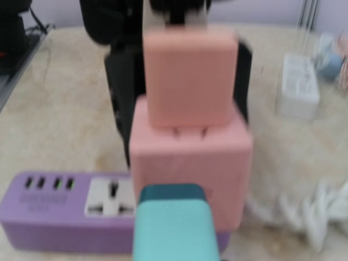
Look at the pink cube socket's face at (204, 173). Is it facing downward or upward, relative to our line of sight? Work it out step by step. Normal (right, down, forward): [0.04, 0.49, -0.87]
Result: Downward
